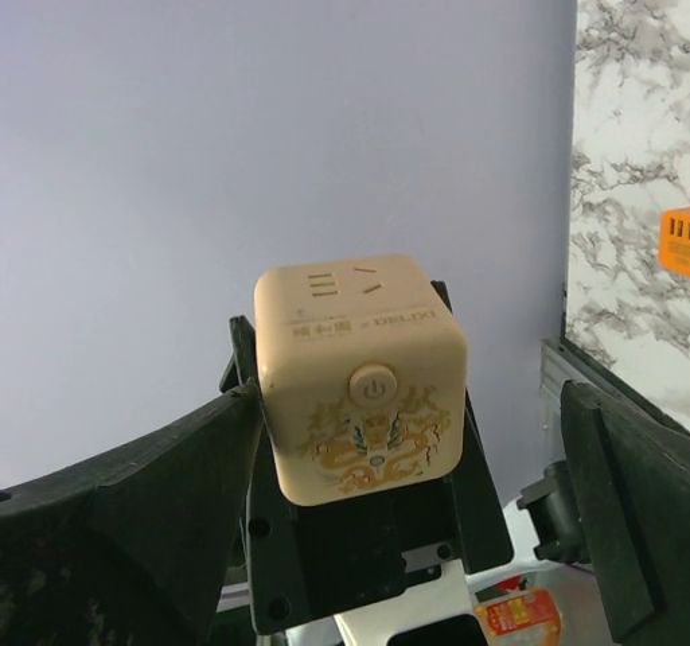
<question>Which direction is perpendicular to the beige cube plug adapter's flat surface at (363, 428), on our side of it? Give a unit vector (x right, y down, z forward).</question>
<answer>x=0.15, y=0.51, z=-0.85</answer>
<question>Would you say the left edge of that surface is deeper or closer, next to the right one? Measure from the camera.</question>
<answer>closer</answer>
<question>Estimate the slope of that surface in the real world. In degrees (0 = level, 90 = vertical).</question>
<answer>89°</answer>
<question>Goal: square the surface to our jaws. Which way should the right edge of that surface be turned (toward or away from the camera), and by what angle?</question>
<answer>turn it 17° toward the camera</answer>
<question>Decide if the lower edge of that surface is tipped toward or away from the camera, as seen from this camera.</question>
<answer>away</answer>
